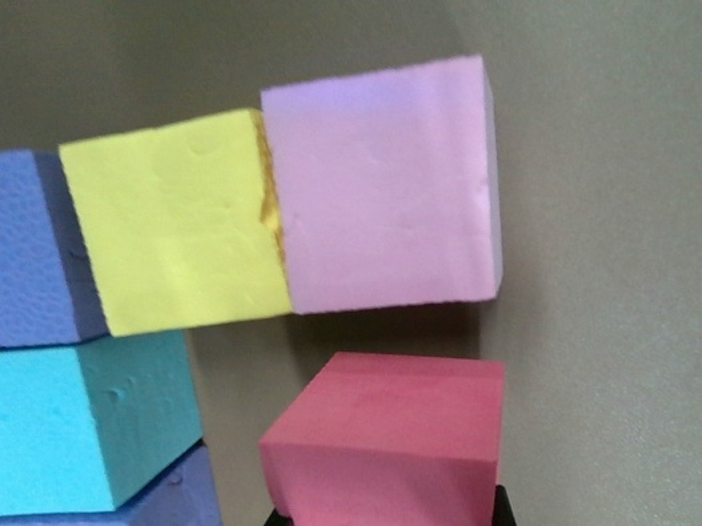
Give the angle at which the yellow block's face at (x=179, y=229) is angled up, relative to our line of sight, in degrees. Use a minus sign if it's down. -4
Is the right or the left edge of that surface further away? the left edge
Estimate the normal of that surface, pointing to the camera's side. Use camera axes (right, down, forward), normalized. [-0.29, 0.09, -0.95]
